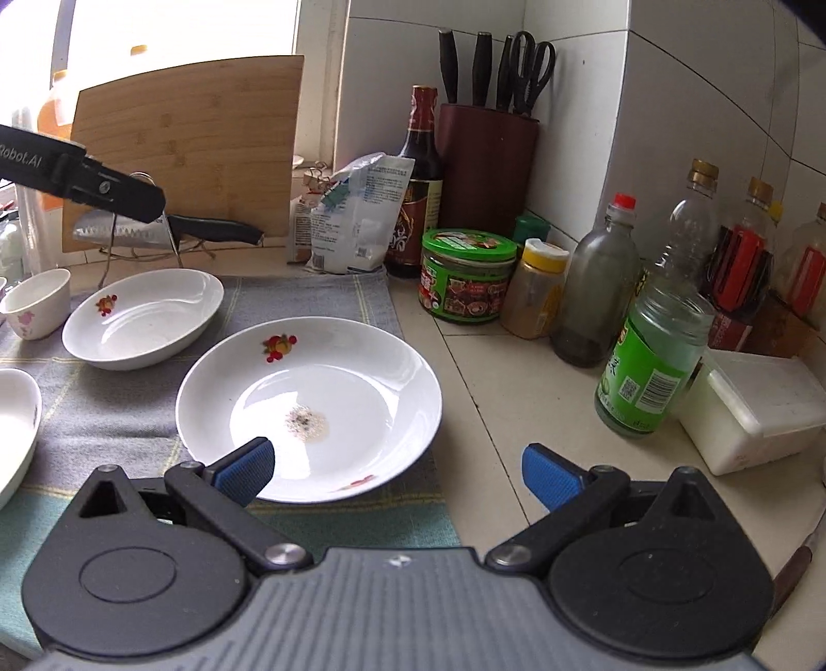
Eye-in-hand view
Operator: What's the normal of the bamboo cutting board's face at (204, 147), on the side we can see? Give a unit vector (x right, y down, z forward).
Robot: x=0.22, y=0.24, z=-0.95
